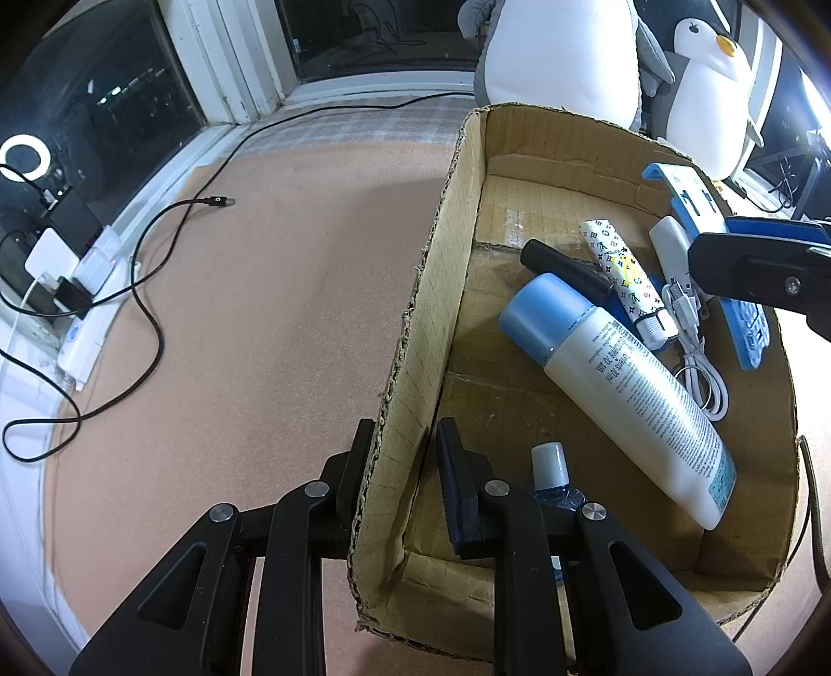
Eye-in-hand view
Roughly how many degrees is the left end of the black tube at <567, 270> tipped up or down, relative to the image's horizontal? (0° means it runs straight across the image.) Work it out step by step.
Ends: left <523, 247>; right <611, 296>
Result: up by 29 degrees

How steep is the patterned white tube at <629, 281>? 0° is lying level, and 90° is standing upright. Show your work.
Ends: upper <586, 219>; lower <666, 346>
Axis, lower to upper (right, down, forward): x=-0.18, y=-0.84, z=0.51
Up: x=-0.08, y=-0.47, z=-0.88
Result: 2 degrees

